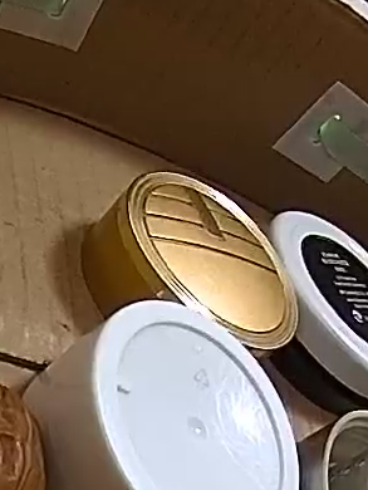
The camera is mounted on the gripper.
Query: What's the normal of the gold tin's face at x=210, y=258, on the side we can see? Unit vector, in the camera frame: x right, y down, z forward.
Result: [0.57, -0.57, -0.59]
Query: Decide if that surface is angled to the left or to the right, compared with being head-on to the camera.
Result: To the right
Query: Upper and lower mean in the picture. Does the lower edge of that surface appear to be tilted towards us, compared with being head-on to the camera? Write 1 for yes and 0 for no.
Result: 1
